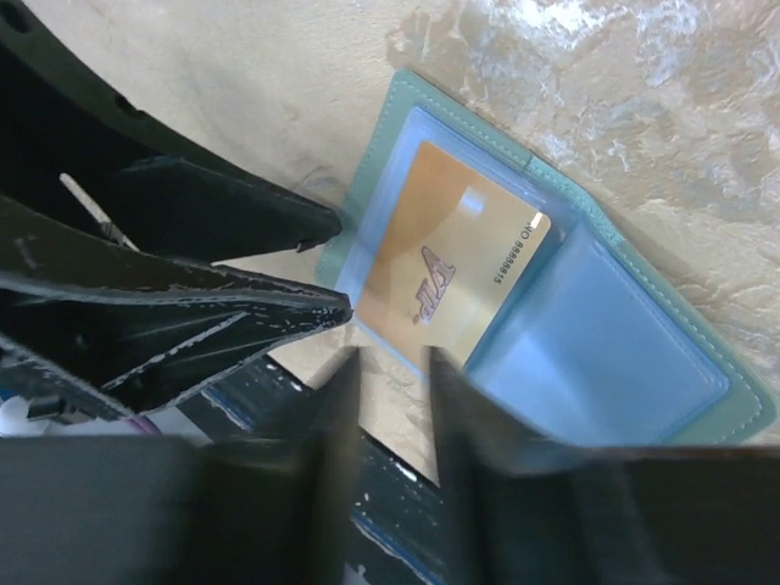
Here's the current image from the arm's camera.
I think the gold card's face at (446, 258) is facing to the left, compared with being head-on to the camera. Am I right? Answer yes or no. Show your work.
Normal (right, down, forward): x=-0.60, y=0.31, z=-0.74
Result: Yes.
